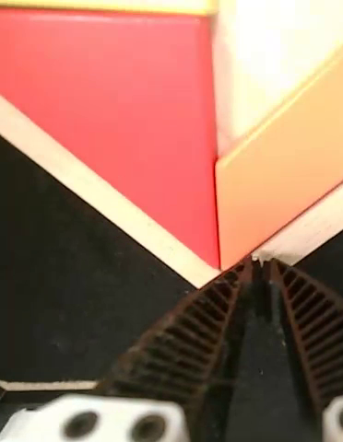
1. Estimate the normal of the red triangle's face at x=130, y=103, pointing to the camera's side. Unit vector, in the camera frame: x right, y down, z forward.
(-0.26, 0.53, -0.81)
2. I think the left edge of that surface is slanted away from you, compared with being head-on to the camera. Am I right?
Yes.
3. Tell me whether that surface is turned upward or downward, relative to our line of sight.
Down.
